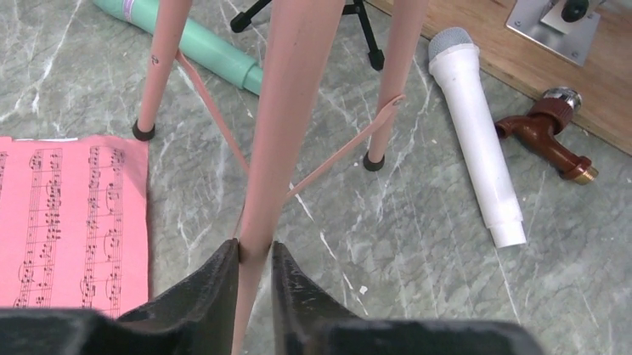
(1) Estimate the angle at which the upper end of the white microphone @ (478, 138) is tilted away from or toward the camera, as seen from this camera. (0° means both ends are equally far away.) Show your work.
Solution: Ends: upper (445, 29); lower (511, 245)
Axis, lower to upper (right, down, forward): [-0.18, -0.94, 0.29]
Result: 18 degrees away.
